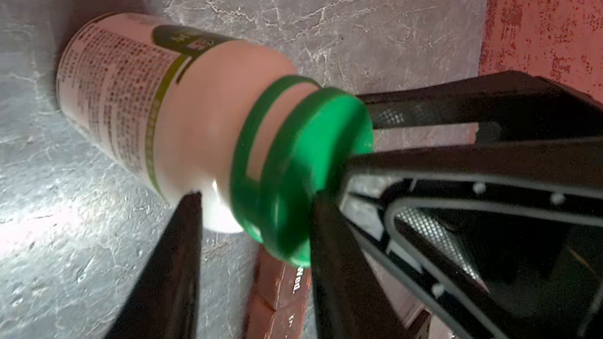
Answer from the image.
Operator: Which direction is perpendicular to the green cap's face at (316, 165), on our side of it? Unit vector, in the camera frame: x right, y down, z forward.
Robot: x=0.72, y=0.32, z=-0.62
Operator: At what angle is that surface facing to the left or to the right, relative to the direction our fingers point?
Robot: Right by 42°
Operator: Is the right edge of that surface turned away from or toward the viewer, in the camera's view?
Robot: Away
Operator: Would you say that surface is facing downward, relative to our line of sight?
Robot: Yes
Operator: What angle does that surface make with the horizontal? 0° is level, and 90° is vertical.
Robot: 9°
